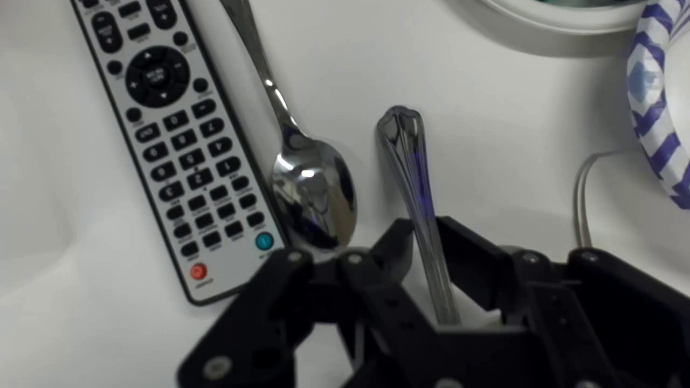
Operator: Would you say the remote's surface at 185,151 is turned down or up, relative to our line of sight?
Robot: Up
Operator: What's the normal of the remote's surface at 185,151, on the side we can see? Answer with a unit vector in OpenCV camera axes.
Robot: x=-0.02, y=-0.12, z=-0.99
